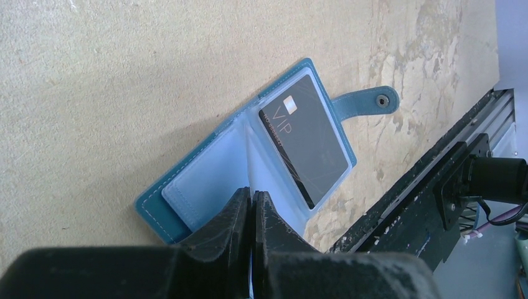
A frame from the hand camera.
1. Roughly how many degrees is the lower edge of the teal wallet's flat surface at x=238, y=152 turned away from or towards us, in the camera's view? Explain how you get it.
Normal (right, down, forward): (0.60, 0.01, -0.80)
Result: 1° away from us
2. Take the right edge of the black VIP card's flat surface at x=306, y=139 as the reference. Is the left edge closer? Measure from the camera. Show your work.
Normal (right, down, forward): (0.56, 0.01, -0.83)
Result: yes
